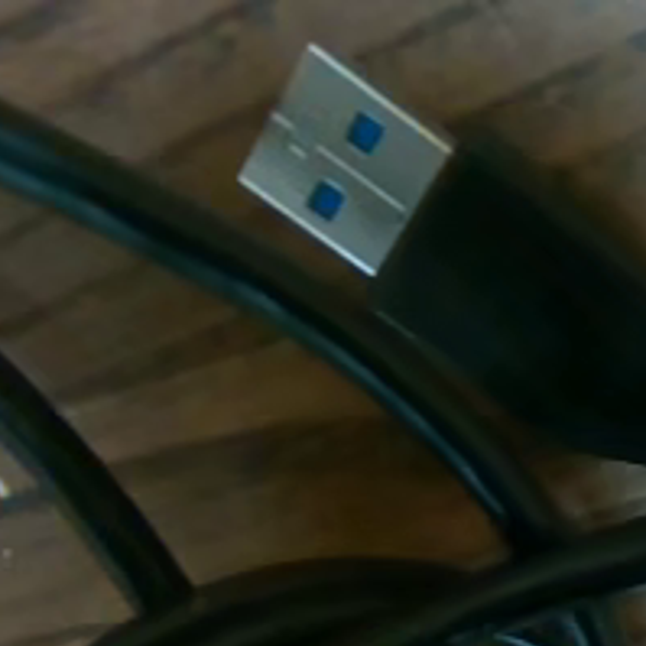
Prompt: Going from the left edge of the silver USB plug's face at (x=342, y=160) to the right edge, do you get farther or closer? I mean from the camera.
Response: closer

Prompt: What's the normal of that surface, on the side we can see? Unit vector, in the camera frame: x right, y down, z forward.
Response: (-0.25, 0.19, -0.95)

